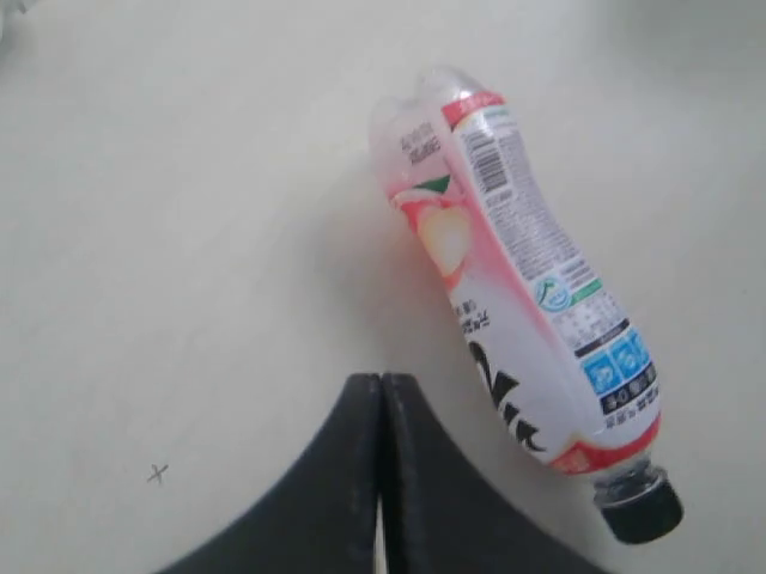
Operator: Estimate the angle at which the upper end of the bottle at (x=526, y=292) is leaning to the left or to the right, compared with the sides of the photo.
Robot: 28 degrees to the left
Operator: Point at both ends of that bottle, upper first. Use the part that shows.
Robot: (x=415, y=78) and (x=655, y=538)
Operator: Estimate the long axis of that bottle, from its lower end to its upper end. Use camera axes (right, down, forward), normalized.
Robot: x=-0.44, y=-0.90, z=0.08
